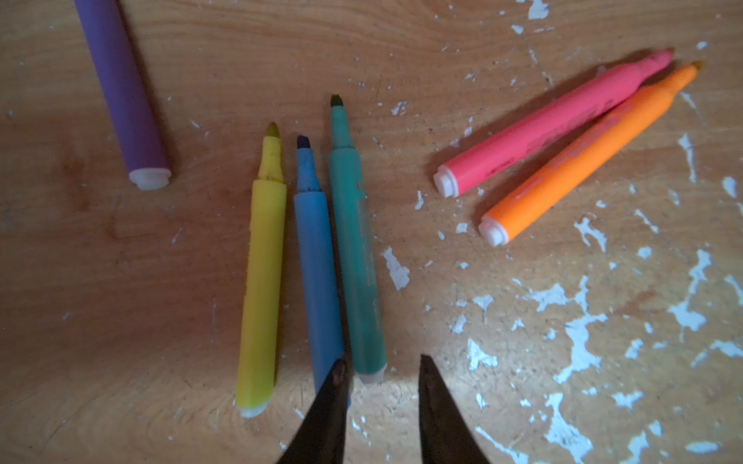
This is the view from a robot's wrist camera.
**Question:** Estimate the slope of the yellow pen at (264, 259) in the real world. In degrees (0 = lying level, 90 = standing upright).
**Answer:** 0°

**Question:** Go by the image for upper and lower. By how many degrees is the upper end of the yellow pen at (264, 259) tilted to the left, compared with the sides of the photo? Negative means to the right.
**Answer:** -4

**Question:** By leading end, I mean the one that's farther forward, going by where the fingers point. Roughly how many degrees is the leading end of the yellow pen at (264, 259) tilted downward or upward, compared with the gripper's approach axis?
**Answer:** upward by 62°

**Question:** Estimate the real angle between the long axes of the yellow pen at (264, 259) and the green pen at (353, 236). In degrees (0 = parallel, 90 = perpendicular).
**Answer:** 12°

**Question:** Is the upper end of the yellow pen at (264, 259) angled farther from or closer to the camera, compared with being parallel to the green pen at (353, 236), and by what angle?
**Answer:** closer to the camera by 6°

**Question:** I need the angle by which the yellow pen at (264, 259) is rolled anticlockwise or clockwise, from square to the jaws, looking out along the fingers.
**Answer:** clockwise by 4°

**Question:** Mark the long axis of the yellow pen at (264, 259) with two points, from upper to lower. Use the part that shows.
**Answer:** (274, 123) and (253, 416)

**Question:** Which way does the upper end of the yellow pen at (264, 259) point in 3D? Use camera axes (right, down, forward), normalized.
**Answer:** (0.07, -1.00, -0.01)

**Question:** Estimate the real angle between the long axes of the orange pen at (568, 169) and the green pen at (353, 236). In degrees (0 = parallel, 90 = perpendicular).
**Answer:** 61°

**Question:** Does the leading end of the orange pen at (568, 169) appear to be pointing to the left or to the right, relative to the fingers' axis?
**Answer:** to the right

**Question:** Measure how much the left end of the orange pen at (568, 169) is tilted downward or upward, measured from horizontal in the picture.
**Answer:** downward by 40°

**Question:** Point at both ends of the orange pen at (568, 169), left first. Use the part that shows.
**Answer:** (484, 238) and (698, 62)

